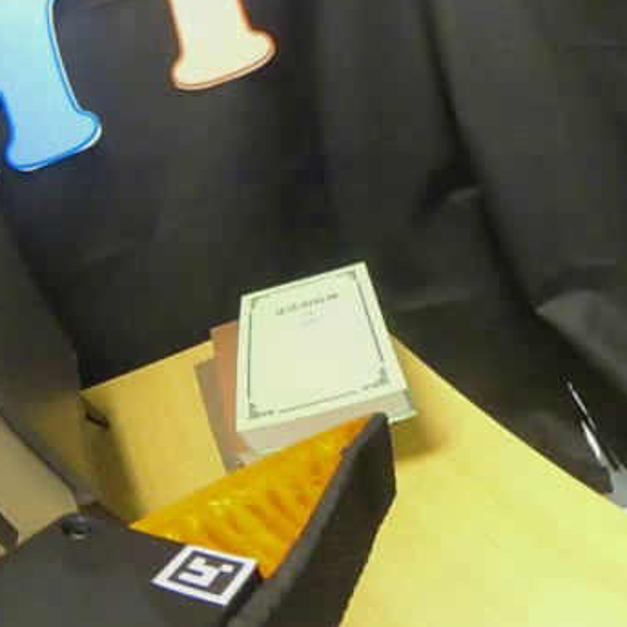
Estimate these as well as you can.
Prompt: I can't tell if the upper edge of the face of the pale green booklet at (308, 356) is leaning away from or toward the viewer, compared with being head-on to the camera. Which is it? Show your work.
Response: Normal (right, down, forward): (-0.38, -0.73, -0.56)
Result: away

